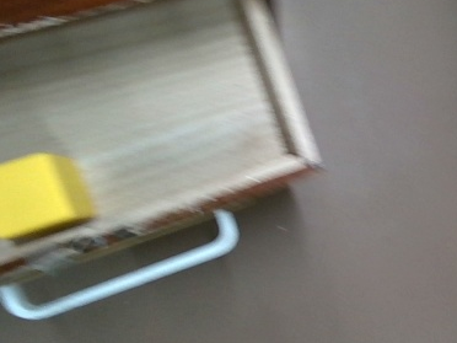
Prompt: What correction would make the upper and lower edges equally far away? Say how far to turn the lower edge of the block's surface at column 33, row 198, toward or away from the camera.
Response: turn it 7 deg away from the camera

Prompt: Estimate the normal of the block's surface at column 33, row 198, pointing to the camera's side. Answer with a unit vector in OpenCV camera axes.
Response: x=-0.07, y=-0.17, z=-0.98

